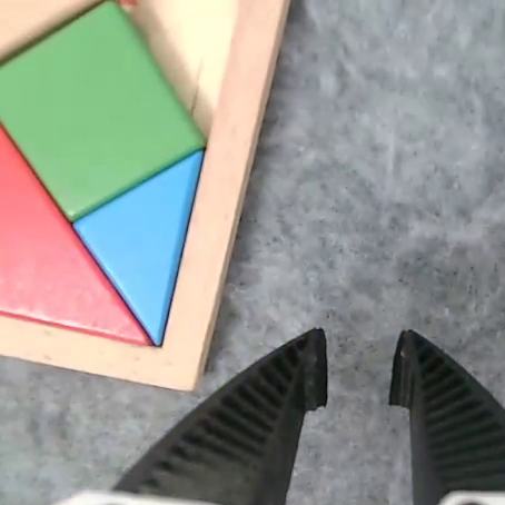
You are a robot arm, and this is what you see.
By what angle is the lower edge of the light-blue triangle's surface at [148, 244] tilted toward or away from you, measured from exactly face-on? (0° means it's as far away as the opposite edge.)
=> away from me by 7 degrees
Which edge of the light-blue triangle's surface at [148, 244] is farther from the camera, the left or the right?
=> the left edge
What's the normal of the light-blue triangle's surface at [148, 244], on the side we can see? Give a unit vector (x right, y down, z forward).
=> x=-0.10, y=0.13, z=-0.99
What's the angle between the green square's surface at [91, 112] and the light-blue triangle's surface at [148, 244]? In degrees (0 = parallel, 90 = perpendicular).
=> 1 degree
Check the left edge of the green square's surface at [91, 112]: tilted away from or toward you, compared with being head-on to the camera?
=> away from me
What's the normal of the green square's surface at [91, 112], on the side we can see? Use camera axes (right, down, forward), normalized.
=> x=-0.12, y=0.13, z=-0.98
